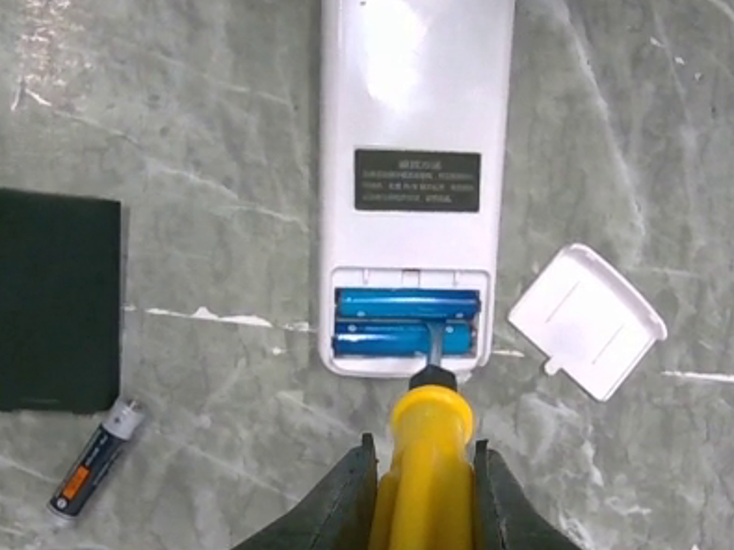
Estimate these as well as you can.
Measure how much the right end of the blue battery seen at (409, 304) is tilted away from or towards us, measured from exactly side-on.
11 degrees away
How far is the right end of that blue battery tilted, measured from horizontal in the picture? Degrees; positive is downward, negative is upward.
1
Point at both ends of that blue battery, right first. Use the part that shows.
(480, 306) and (337, 302)
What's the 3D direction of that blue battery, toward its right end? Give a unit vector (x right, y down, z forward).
x=0.99, y=0.03, z=0.13
